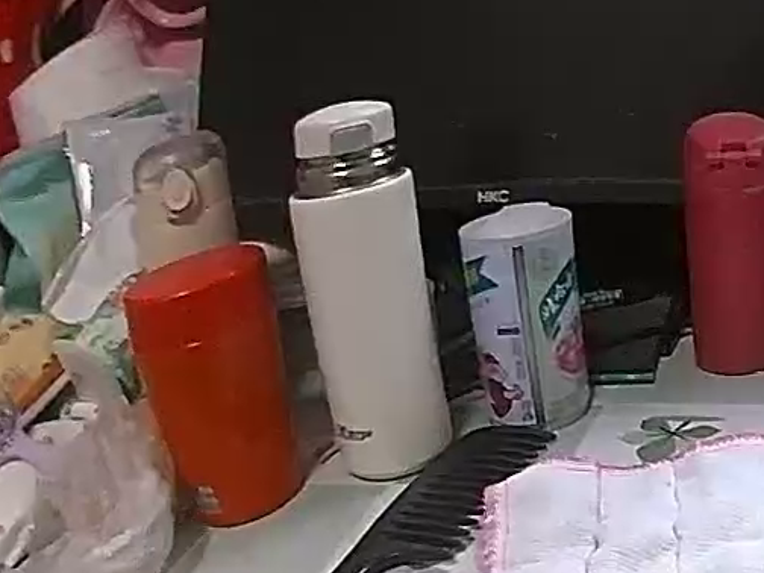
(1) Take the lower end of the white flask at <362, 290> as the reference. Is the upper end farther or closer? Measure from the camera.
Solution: closer
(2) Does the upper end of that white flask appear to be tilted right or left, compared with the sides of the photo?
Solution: left
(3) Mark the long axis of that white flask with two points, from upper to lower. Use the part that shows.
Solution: <335, 104> and <403, 475>
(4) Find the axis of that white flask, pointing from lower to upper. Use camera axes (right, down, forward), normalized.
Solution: (-0.21, -0.95, -0.24)
